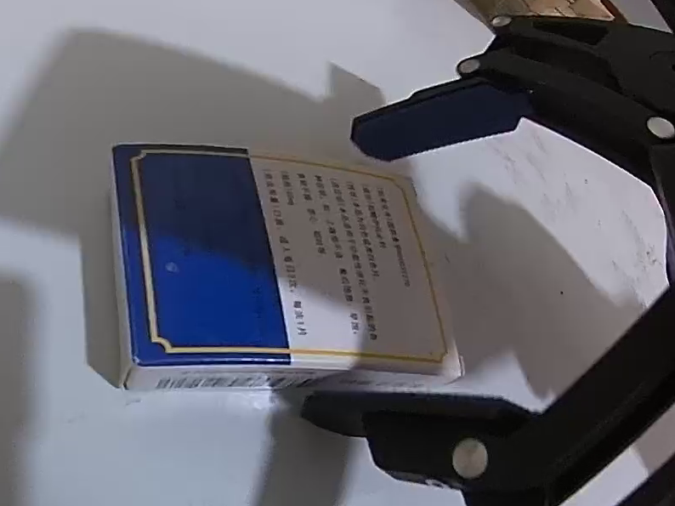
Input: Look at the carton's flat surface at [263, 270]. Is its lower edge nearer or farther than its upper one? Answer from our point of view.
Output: Nearer
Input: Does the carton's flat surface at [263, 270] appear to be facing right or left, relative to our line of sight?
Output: Right
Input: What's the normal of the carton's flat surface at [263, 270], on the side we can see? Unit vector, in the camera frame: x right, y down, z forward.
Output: x=0.43, y=-0.48, z=-0.76
